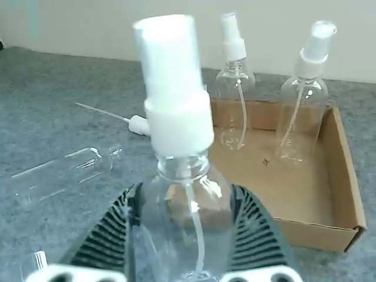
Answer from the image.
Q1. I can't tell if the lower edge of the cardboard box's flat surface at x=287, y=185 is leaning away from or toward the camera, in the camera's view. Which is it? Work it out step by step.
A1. Normal (right, down, forward): (-0.11, -0.74, -0.67)
Result: toward the camera

